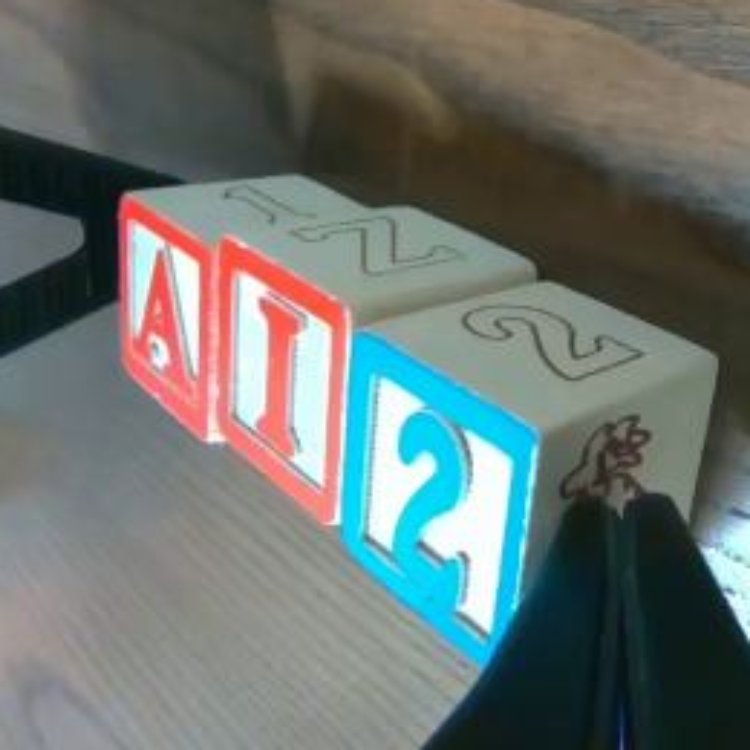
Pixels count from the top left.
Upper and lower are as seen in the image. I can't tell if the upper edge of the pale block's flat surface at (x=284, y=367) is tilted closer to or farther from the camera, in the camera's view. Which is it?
closer to the camera
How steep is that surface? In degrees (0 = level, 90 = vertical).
4°
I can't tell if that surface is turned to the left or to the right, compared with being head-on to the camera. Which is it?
to the left
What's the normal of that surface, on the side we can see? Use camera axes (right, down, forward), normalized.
(-0.81, 0.17, -0.55)
